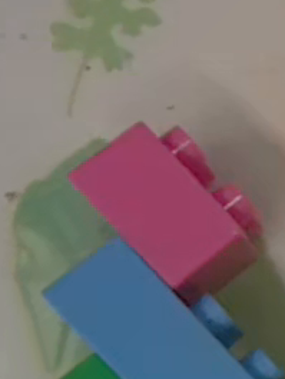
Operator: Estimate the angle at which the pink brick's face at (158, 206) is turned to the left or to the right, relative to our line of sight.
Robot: left by 7°
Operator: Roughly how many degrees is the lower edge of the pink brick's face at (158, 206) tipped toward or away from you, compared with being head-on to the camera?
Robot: toward by 15°
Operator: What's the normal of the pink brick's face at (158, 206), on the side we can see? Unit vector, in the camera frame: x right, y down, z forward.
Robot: [-0.13, -0.26, -0.96]
